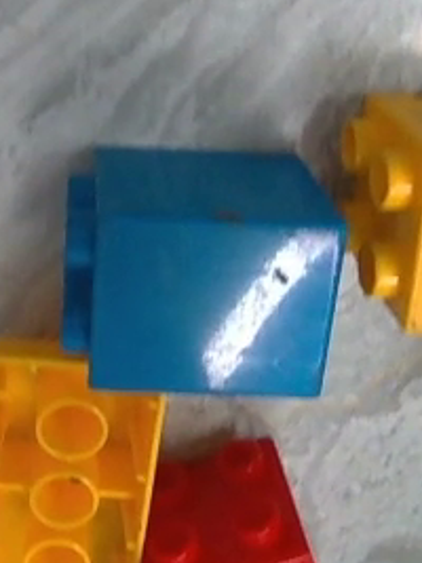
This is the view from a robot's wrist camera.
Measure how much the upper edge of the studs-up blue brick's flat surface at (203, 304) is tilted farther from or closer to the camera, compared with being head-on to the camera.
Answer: closer to the camera by 30°
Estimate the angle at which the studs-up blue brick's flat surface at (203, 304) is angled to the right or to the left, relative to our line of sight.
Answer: to the right by 8°
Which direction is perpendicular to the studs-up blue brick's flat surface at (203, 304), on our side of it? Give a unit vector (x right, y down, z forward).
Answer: [0.14, 0.48, -0.87]
